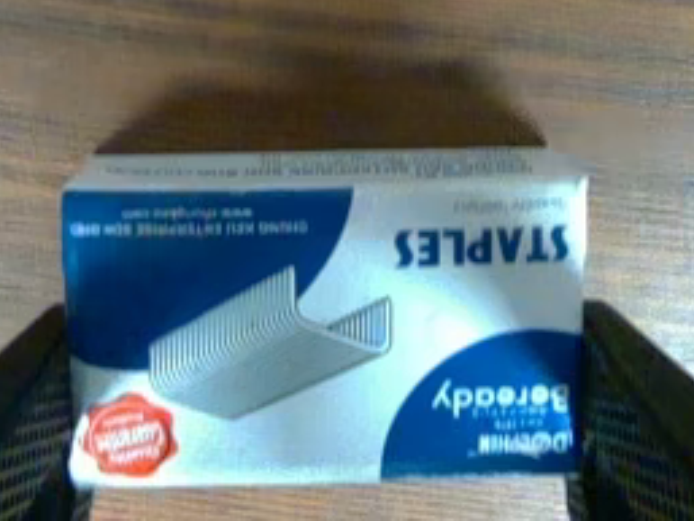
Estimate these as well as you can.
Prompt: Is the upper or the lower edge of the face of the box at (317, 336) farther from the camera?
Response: lower

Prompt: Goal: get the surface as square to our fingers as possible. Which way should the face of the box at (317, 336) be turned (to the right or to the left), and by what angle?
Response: turn it 3 degrees left

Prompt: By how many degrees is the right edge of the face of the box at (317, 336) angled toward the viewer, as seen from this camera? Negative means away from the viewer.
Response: -1

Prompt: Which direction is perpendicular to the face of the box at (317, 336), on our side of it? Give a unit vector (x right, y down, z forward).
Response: x=0.05, y=0.30, z=-0.95

